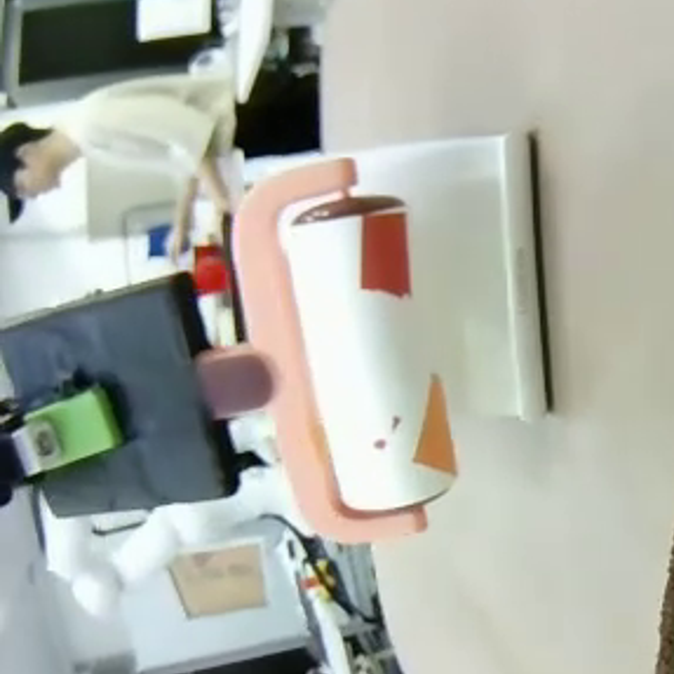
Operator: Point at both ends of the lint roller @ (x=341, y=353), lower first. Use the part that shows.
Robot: (x=390, y=538) and (x=305, y=165)
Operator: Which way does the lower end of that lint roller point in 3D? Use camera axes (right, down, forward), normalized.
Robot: x=0.23, y=0.96, z=0.15
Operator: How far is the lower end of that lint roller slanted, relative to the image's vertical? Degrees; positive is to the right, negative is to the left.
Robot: 13
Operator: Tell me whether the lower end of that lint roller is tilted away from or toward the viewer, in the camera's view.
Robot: Away.
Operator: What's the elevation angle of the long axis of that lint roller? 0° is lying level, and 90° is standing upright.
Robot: 8 degrees.
